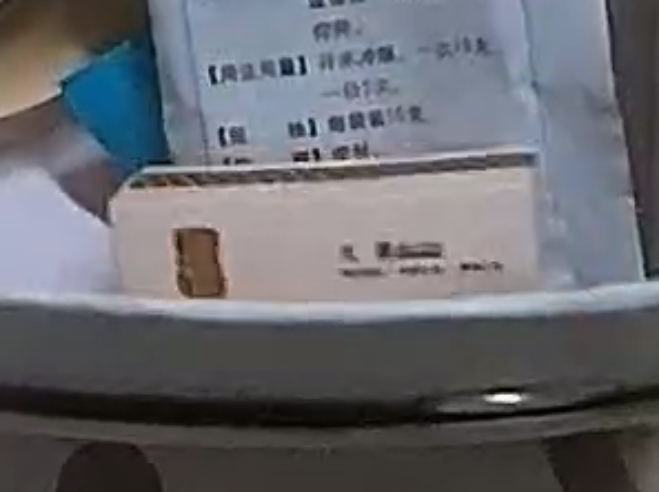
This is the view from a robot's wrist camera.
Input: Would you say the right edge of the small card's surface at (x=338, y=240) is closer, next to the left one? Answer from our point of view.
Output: yes
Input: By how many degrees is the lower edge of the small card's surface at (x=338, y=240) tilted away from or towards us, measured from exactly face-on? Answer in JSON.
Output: {"direction": "away", "degrees": 2}
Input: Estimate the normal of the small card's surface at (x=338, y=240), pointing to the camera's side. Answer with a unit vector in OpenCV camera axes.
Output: (-0.17, 0.04, -0.98)
